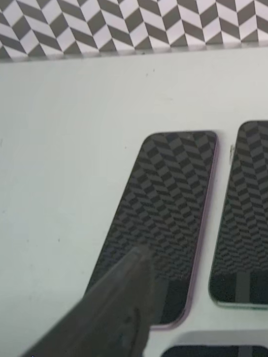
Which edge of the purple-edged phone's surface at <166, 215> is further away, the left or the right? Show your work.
Normal (right, down, forward): x=-0.35, y=-0.55, z=-0.76
Result: The left edge.
